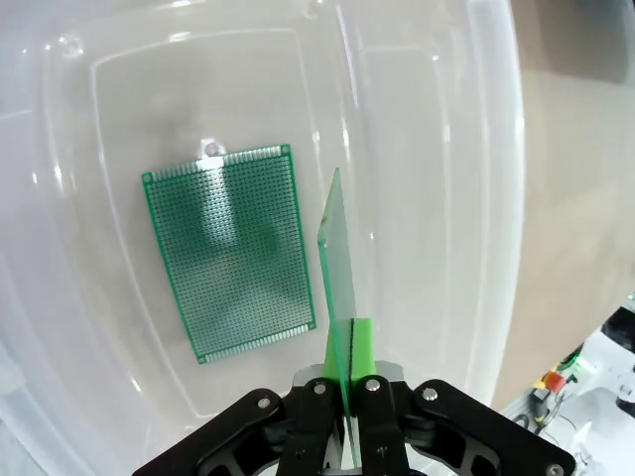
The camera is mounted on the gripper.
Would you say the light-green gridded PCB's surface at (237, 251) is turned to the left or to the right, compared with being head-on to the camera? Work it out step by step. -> Normal (right, down, forward): [0.38, 0.28, -0.88]
Result: Right.
